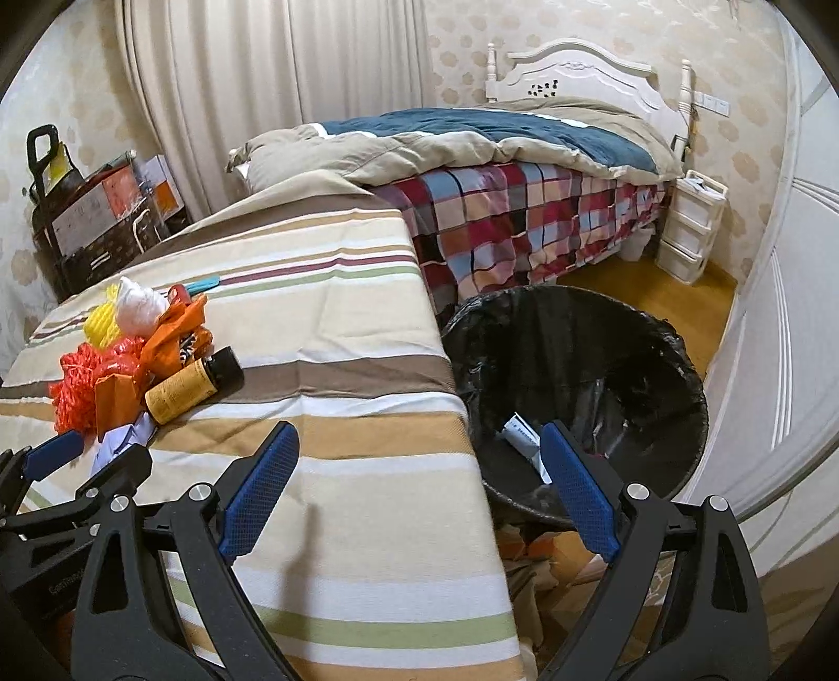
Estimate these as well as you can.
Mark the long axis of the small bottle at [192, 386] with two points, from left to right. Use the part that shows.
[149, 412] and [237, 360]
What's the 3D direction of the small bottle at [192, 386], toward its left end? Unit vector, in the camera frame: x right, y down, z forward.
x=-0.78, y=0.45, z=-0.44
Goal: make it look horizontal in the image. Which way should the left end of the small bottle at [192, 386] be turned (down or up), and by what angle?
turn it 30° up
